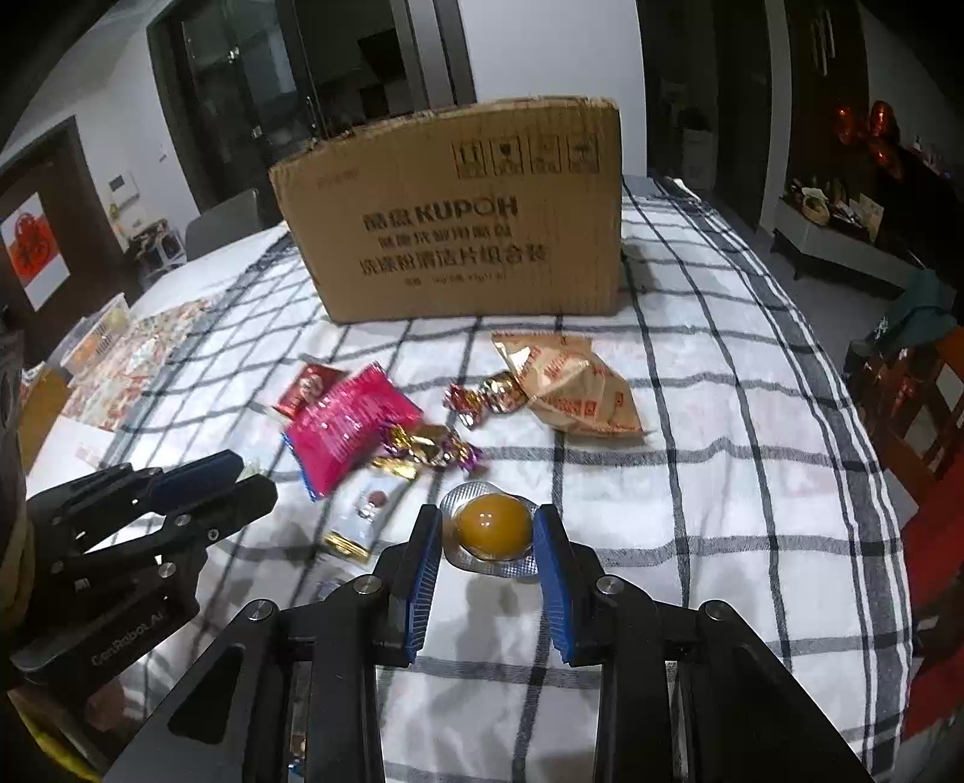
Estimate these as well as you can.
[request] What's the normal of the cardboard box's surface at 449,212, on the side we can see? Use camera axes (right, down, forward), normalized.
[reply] (-0.16, 0.75, -0.64)
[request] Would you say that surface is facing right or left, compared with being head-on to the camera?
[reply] Left
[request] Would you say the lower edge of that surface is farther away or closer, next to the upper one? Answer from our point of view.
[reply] Farther away
